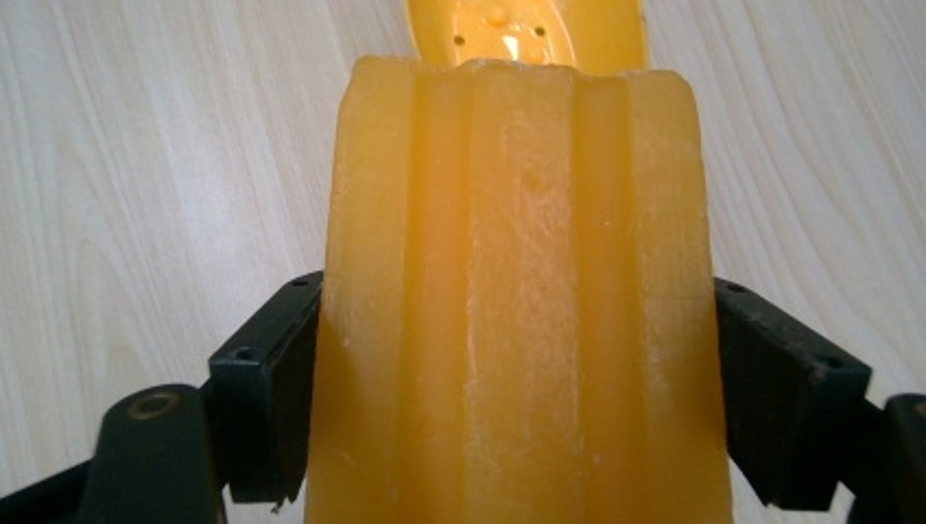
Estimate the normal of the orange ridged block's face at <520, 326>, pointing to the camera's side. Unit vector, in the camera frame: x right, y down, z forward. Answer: (0.01, -0.16, -0.99)
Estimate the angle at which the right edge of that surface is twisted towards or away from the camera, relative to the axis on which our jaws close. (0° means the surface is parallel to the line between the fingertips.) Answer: 0 degrees
